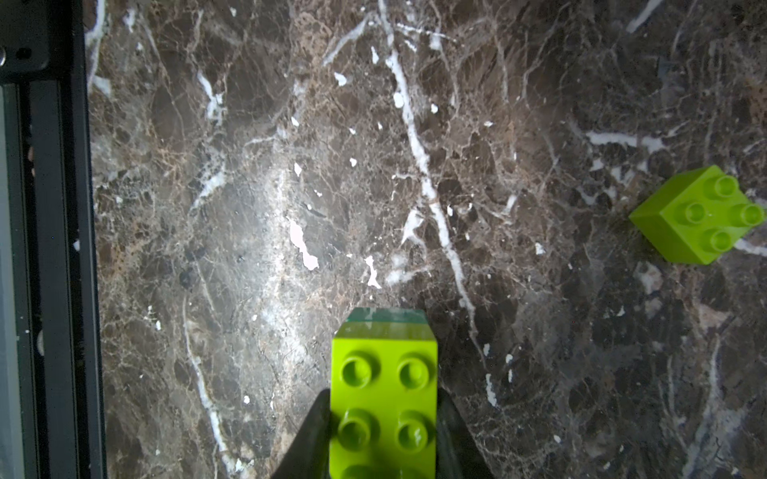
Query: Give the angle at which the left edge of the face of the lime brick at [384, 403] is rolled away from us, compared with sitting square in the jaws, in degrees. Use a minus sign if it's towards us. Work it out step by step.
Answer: Normal (right, down, forward): (-0.01, -0.14, -0.99)
Line between the fingertips: (1.00, 0.01, 0.01)
Result: 1
